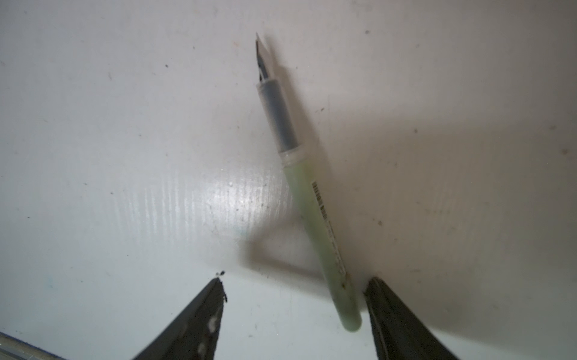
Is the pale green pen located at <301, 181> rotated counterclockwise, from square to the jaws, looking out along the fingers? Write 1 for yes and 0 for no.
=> 1
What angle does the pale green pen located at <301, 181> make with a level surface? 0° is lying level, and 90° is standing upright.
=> 1°
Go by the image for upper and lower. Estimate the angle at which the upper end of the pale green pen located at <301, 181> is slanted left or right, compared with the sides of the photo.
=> 20° left
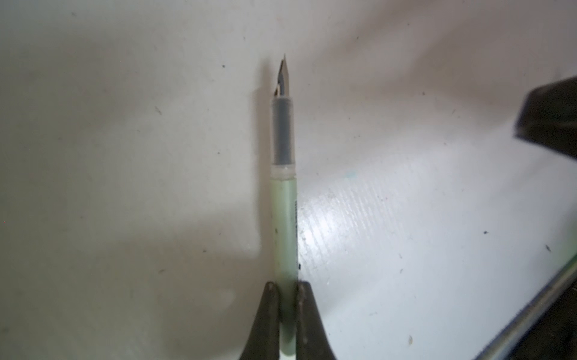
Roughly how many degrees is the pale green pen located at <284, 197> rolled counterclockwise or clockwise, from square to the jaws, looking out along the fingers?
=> 2° counterclockwise
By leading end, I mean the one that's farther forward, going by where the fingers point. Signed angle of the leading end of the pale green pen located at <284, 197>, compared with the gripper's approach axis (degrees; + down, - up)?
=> -63
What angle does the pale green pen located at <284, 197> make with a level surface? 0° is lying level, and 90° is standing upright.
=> 4°
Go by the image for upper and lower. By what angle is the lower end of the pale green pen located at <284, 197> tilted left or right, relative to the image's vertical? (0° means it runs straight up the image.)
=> 2° right
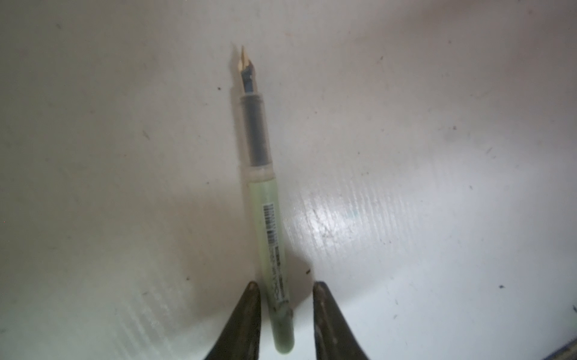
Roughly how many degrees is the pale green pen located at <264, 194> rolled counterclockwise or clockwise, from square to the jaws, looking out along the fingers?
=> 7° counterclockwise
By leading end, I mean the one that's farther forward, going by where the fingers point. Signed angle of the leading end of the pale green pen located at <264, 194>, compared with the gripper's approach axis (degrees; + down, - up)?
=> -72
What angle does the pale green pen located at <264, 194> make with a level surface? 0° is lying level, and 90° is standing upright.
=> 2°
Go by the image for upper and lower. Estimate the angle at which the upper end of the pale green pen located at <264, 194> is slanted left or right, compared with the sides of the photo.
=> 8° left
